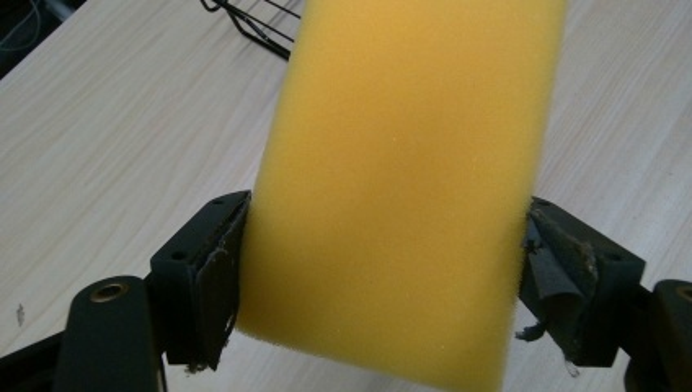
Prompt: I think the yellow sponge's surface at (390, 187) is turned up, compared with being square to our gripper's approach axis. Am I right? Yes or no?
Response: yes

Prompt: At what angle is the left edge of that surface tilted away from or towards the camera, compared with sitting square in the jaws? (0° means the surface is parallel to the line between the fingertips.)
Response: 5 degrees away

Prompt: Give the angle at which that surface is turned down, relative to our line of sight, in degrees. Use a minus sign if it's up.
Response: -5

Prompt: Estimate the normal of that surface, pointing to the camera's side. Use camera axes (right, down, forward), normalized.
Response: x=-0.09, y=-0.06, z=-0.99

